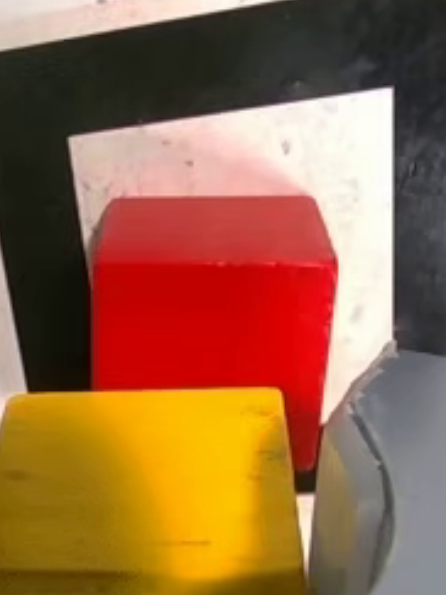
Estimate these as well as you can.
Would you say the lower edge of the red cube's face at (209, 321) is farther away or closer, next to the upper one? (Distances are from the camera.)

Farther away.

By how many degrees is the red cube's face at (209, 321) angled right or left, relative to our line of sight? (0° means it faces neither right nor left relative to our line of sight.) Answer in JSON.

{"direction": "none", "degrees": 0}

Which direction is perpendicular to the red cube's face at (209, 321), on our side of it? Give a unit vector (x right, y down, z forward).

[0.01, 0.31, -0.95]

